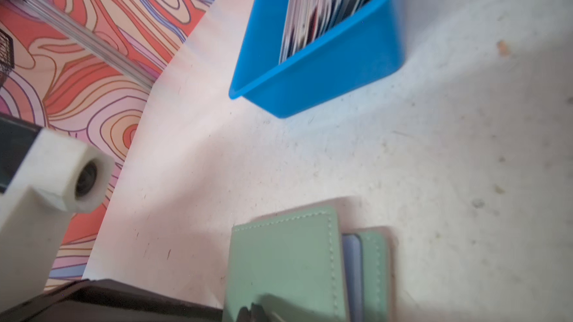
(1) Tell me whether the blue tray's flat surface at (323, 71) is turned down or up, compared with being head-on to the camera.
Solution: Down.
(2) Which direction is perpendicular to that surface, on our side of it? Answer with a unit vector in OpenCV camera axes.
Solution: (-0.02, 0.95, -0.31)
